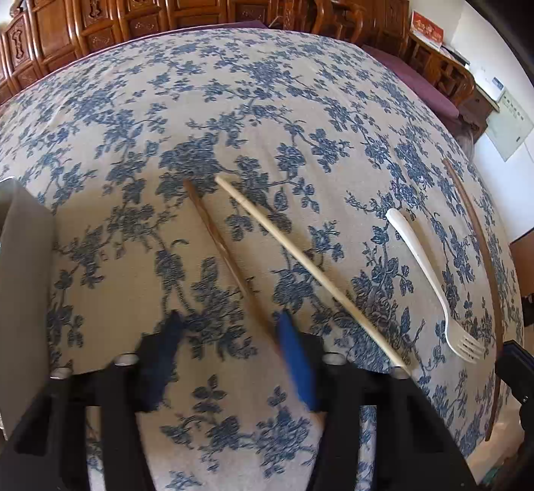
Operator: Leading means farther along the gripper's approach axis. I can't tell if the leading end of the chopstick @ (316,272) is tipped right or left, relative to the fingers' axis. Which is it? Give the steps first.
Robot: Ends: upper (214,177); lower (407,374)
Axis, lower to upper (right, down, forward): x=-0.70, y=-0.68, z=0.20
Fingers: x=-0.16, y=-0.22, z=0.96
Result: Left.
